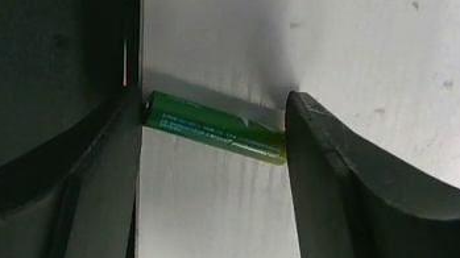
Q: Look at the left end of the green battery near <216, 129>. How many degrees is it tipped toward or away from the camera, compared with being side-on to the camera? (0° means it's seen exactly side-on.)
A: Toward by 16 degrees
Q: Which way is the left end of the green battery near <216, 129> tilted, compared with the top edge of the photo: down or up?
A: Up
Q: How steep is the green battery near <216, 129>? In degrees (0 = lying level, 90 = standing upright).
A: 0 degrees
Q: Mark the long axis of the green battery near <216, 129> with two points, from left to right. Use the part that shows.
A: <144, 107> and <288, 150>
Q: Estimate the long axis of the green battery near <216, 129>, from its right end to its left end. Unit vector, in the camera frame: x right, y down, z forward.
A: x=-0.91, y=-0.27, z=-0.30
